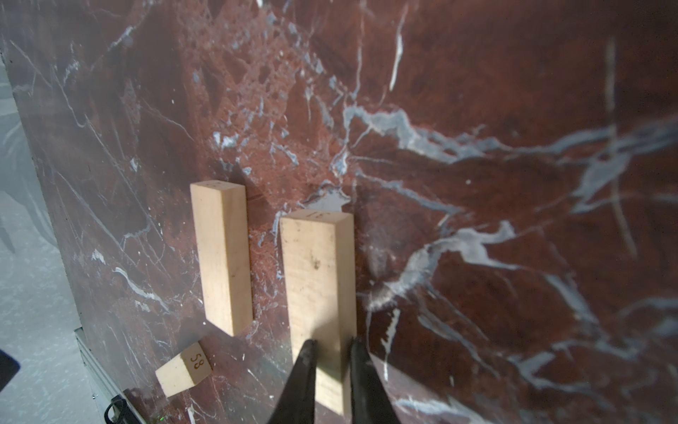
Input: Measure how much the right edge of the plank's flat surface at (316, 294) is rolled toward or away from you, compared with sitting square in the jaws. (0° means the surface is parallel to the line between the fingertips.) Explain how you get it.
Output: Normal (right, down, forward): x=-0.48, y=0.21, z=-0.85
Line between the fingertips: x=1.00, y=0.00, z=0.05
Result: toward by 31°
